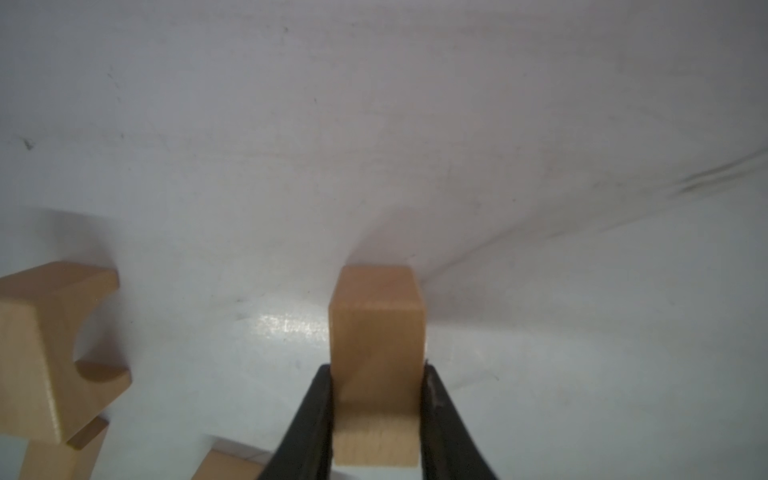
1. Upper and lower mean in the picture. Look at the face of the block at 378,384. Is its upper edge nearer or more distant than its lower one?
Nearer
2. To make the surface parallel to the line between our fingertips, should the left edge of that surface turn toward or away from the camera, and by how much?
Turn it 2° toward the camera
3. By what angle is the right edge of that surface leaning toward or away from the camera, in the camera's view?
2° toward the camera
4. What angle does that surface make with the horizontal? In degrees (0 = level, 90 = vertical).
3°
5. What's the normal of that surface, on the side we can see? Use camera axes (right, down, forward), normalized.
[0.00, 0.25, -0.97]
